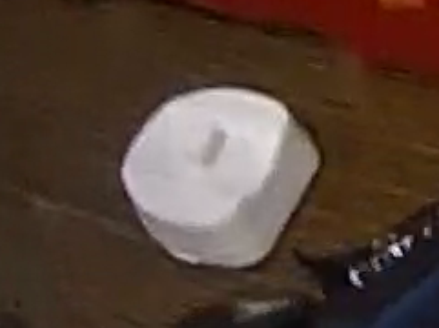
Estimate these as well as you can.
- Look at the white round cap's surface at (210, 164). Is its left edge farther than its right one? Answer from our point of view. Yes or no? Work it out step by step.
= Normal (right, down, forward): [-0.30, -0.63, -0.71]
Result: yes
